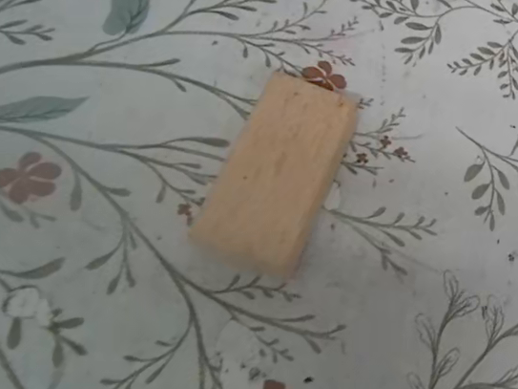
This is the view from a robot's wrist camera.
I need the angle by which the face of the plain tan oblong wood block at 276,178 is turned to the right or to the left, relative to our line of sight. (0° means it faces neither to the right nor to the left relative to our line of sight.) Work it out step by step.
Normal (right, down, forward): (-0.13, -0.39, -0.91)
Result: 7° to the left
